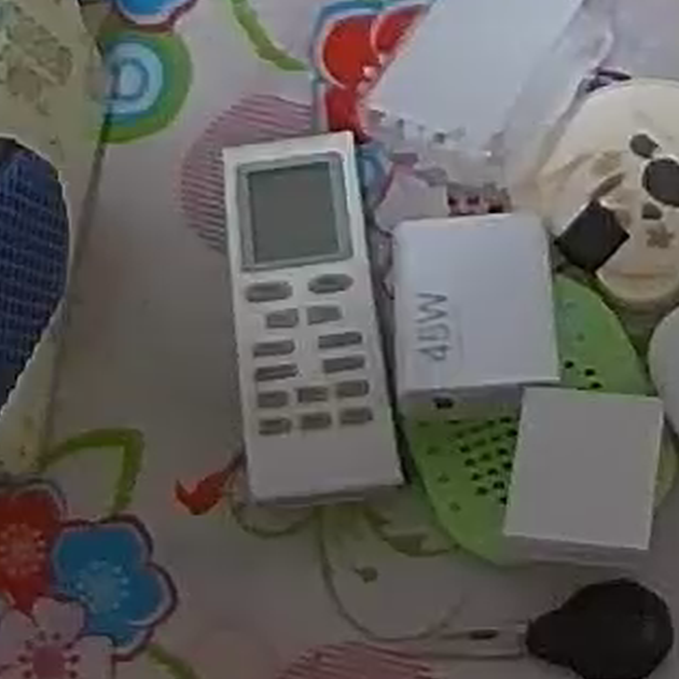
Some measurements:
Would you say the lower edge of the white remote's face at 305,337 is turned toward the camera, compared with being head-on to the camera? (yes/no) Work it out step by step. Normal (right, down, forward): (-0.17, -0.37, -0.91)
Result: yes
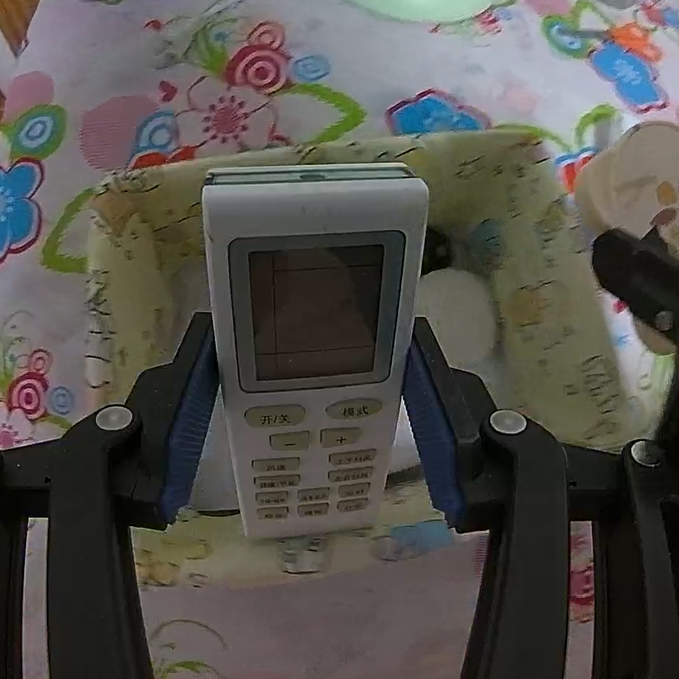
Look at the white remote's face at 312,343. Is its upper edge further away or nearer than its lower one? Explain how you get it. Normal (right, down, forward): (0.16, 0.59, -0.79)
Result: nearer
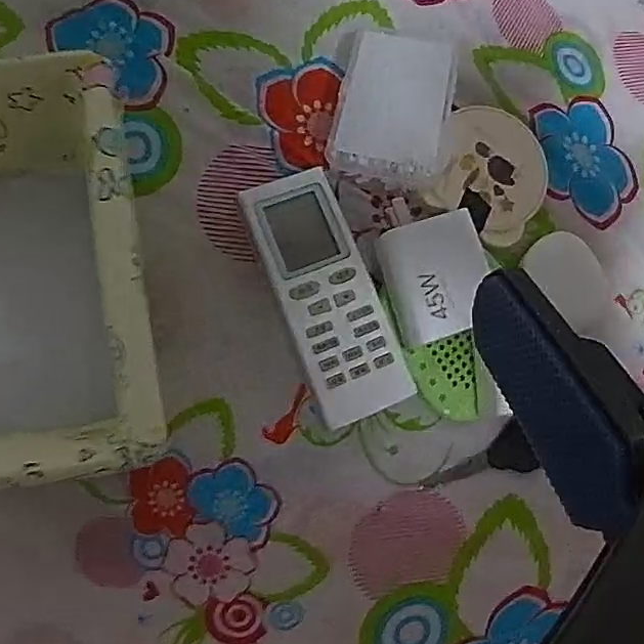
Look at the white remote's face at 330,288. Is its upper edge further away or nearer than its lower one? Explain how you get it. Normal (right, down, forward): (0.20, -0.15, -0.97)
Result: further away
